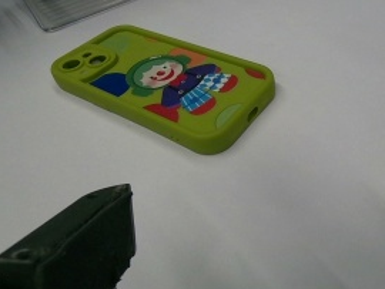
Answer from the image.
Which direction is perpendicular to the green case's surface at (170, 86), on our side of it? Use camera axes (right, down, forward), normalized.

[-0.20, -0.67, -0.71]

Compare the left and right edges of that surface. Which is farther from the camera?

Left

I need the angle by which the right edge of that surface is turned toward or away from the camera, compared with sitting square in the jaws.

4 degrees toward

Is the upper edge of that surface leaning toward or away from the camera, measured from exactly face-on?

Away

